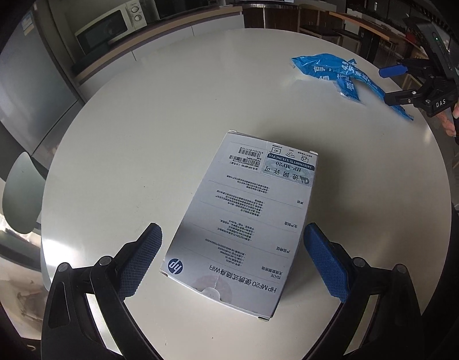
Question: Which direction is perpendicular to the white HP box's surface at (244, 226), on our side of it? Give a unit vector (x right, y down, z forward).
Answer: x=-0.12, y=-0.45, z=-0.88

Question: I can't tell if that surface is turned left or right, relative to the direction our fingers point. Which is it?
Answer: Left

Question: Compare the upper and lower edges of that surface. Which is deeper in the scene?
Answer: The upper edge

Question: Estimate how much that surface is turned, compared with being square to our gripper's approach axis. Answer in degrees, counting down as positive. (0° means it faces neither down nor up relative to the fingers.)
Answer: -43

